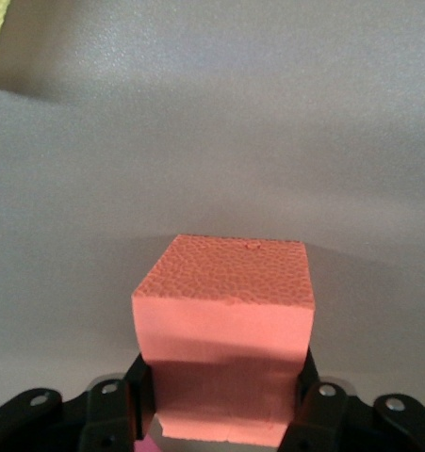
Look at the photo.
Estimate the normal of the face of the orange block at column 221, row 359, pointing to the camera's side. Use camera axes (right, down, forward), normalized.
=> [-0.18, 0.39, -0.90]
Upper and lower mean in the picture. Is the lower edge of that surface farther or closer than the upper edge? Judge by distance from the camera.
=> Farther
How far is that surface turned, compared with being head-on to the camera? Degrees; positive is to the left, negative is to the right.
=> 11
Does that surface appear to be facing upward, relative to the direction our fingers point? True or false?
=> False
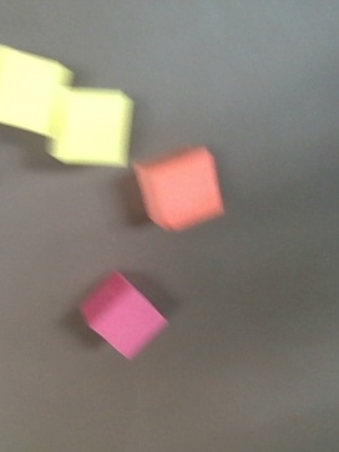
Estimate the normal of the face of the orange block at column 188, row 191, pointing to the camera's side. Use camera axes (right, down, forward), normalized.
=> [0.34, 0.22, -0.92]
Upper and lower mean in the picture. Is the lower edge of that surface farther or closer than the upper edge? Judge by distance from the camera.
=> Farther
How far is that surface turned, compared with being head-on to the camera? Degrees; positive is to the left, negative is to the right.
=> -22
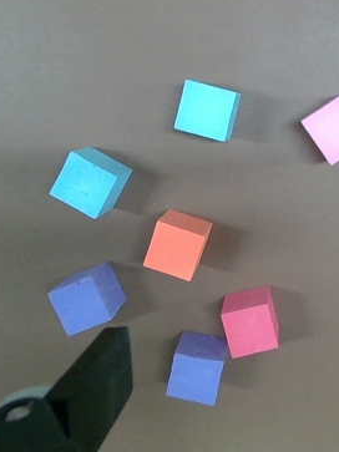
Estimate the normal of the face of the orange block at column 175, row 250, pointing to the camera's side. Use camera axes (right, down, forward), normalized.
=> [-0.25, 0.24, -0.94]
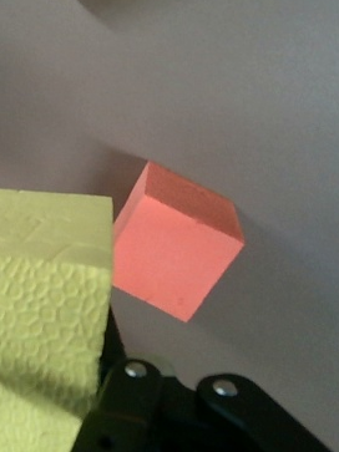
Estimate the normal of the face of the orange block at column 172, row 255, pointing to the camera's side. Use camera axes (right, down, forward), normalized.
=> [-0.01, 0.44, -0.90]
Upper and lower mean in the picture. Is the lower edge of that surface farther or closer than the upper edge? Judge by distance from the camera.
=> Farther
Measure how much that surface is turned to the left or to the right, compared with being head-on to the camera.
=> To the left by 1°
